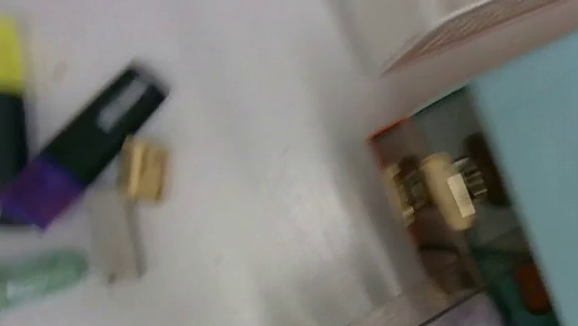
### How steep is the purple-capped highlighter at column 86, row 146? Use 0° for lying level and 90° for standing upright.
7 deg

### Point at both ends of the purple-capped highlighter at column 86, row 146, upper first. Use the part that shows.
column 150, row 73 and column 18, row 222

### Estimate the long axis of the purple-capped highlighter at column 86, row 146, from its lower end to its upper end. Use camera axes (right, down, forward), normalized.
x=0.59, y=-0.75, z=0.30

